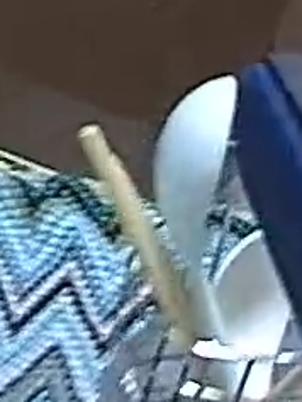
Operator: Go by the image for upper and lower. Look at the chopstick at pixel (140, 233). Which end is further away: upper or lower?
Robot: Lower.
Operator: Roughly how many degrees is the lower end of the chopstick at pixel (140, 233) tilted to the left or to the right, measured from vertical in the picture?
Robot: 26 degrees right.
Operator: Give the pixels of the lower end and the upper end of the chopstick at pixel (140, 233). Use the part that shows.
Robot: (193, 341) and (86, 124)
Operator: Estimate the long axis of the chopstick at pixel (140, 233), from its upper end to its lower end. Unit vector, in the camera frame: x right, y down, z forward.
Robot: [0.40, 0.83, 0.39]
